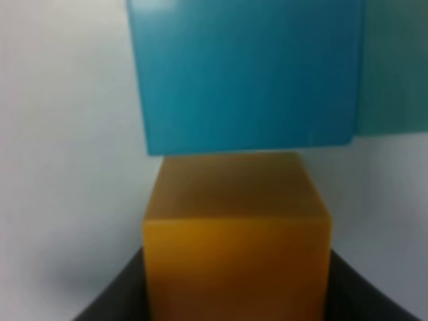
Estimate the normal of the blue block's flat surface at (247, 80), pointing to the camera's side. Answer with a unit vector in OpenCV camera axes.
x=0.02, y=0.36, z=-0.93
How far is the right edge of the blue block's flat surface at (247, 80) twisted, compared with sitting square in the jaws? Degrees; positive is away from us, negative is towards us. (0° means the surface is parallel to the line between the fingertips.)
-1
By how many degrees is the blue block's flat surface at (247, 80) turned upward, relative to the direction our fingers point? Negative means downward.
2
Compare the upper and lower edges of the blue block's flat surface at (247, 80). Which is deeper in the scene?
the lower edge
